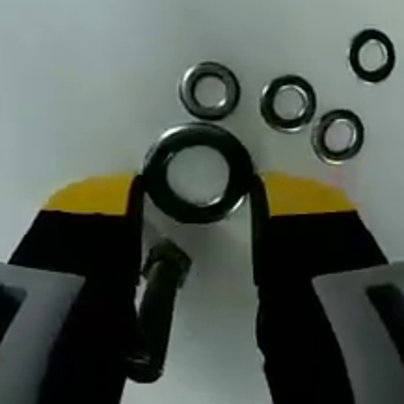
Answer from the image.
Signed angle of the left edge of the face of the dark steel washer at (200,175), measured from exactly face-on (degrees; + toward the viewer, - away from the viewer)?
-1
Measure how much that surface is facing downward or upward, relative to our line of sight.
Down by 14 degrees
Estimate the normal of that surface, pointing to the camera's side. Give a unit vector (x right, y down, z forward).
[-0.01, 0.31, -0.95]
